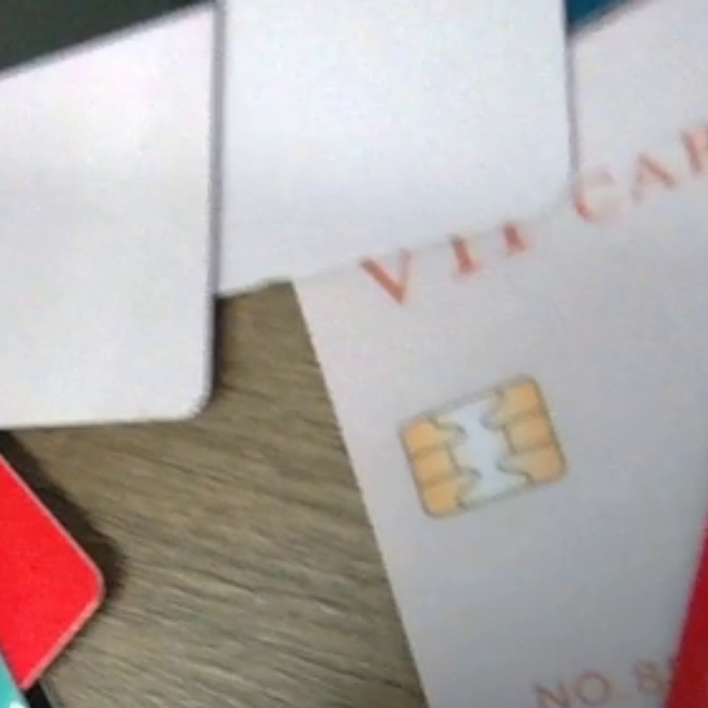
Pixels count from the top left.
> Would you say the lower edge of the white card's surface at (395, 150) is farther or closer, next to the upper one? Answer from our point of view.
Closer
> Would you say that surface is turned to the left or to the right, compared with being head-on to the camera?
To the left
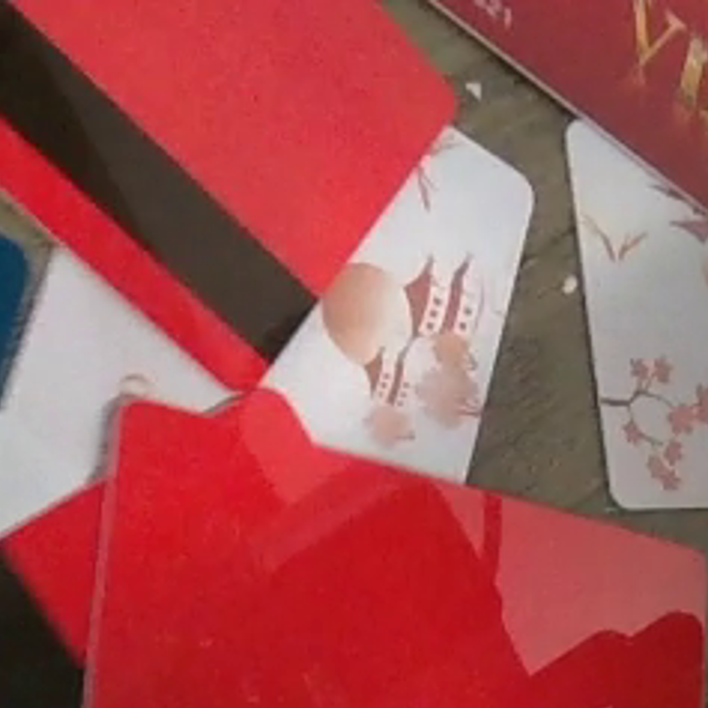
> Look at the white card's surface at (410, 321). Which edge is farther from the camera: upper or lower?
The upper edge
